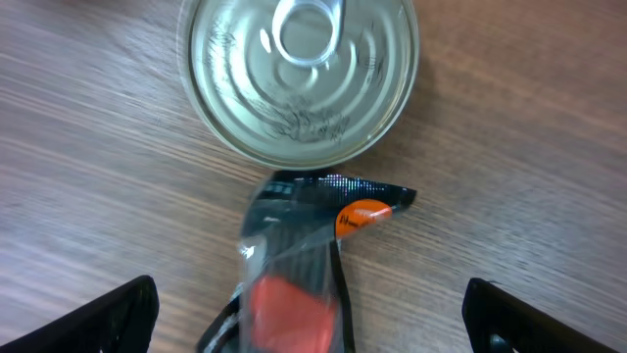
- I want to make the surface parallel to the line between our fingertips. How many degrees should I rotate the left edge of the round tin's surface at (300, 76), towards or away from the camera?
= turn it towards the camera by 2 degrees
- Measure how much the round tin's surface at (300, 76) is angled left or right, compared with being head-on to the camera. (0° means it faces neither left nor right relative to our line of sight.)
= left by 4 degrees
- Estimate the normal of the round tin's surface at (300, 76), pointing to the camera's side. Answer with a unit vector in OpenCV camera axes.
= (-0.03, 0.18, -0.98)
